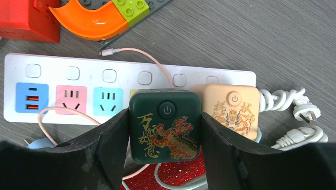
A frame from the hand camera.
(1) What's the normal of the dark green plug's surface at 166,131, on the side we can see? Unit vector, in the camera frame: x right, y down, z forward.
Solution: (0.14, 0.03, -0.99)
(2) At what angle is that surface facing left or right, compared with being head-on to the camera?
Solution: Right by 8 degrees
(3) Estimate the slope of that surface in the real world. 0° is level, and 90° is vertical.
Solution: 1 degree
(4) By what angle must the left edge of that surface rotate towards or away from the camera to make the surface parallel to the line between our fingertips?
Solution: Turn it away from the camera by 8 degrees
